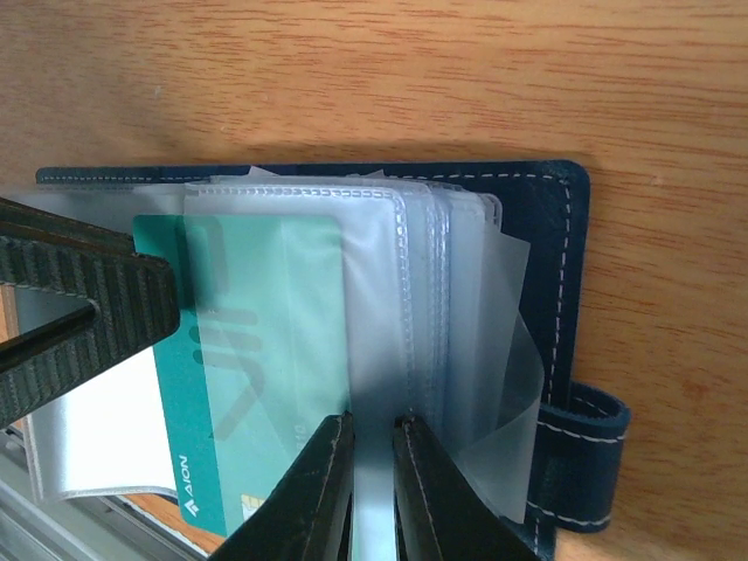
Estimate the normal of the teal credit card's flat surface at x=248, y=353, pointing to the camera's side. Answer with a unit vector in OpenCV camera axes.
[-0.39, 0.23, -0.89]
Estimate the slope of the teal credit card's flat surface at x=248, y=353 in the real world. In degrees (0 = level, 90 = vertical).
3 degrees
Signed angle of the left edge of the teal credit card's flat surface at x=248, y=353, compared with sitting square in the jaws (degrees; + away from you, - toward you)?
23
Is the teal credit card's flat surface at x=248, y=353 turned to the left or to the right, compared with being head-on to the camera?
to the left
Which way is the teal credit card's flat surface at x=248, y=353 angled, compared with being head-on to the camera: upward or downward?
downward
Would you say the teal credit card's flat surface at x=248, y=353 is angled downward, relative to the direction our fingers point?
no
